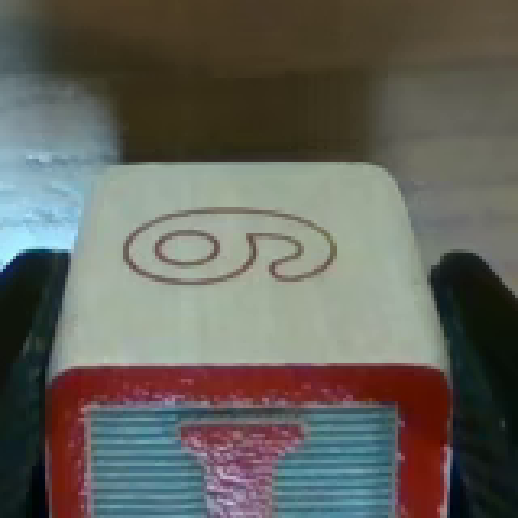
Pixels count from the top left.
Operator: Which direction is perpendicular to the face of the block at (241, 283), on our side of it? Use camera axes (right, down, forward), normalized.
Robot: [-0.02, -0.83, -0.56]
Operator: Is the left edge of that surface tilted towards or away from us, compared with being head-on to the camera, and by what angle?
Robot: 2 deg away
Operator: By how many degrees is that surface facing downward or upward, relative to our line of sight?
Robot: 54 deg up
